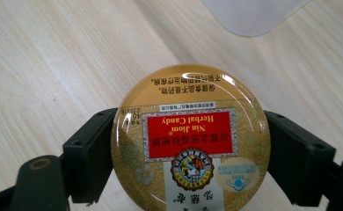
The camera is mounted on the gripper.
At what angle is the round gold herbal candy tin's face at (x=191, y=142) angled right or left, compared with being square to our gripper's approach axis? Left by 1°
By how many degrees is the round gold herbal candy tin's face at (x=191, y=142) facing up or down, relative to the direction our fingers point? Up by 21°
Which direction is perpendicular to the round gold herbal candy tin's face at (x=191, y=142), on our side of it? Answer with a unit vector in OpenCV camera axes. [0.01, -0.07, -1.00]
